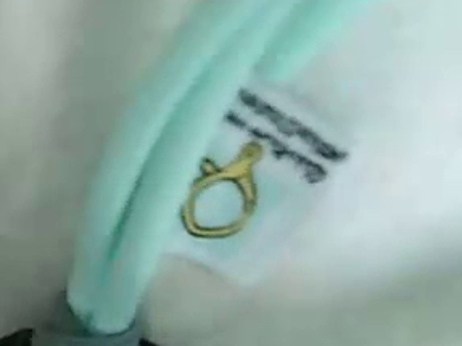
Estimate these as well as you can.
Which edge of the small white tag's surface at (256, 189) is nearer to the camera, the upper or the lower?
The upper edge
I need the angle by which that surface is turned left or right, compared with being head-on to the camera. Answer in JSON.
{"direction": "right", "degrees": 12}
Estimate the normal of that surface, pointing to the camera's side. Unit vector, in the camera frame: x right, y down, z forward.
[0.17, 0.32, -0.93]
